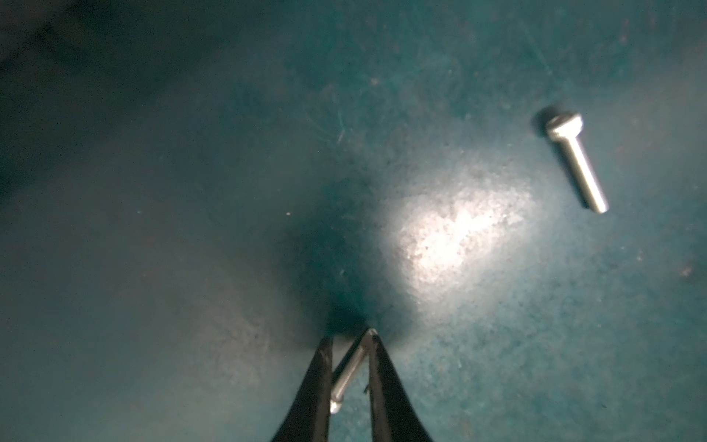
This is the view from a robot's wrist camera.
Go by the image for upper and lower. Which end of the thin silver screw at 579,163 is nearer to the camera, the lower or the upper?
The upper end
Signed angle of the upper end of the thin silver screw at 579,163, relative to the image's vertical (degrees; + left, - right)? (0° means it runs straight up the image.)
24
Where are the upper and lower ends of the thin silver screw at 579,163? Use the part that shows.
558,115 and 601,213
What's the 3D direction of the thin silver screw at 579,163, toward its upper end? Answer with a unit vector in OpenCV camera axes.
x=-0.58, y=-0.78, z=-0.23
